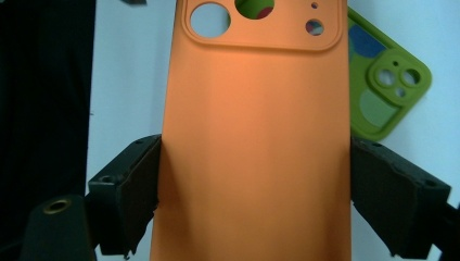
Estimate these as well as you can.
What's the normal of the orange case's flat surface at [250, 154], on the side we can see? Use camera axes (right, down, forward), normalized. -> x=0.00, y=-0.15, z=-0.99
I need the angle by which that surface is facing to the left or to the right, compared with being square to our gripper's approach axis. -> Left by 1°
